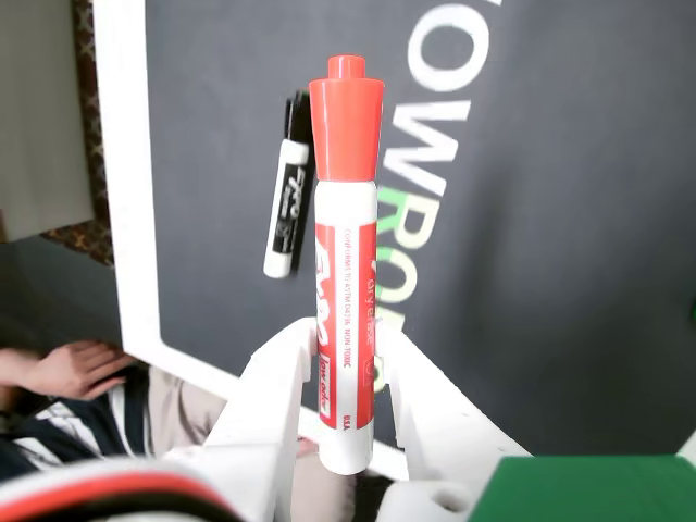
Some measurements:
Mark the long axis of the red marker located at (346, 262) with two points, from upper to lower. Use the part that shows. (348, 55) and (343, 473)
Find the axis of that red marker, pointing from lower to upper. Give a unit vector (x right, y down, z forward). x=0.01, y=-0.97, z=-0.23
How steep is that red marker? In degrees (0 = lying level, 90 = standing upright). 6 degrees
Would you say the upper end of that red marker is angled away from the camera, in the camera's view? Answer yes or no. No
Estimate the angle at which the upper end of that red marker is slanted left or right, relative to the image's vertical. 1 degree right
